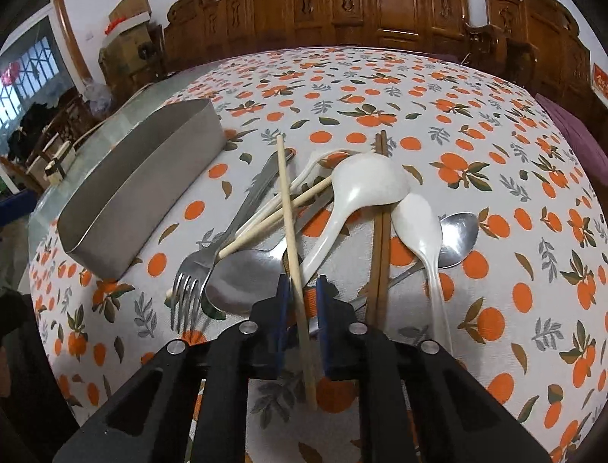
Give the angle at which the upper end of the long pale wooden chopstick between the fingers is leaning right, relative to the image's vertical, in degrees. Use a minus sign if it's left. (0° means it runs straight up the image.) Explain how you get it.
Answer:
Ends: upper (278, 133); lower (314, 409)
Result: -7
